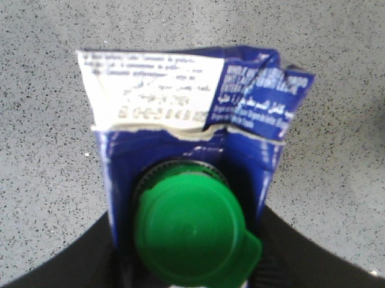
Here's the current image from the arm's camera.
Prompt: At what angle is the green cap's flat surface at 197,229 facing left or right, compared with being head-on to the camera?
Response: Right by 5 degrees

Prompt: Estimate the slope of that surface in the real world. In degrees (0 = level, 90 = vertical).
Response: 8 degrees

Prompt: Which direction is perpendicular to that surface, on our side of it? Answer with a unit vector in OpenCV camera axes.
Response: x=0.07, y=0.04, z=-1.00

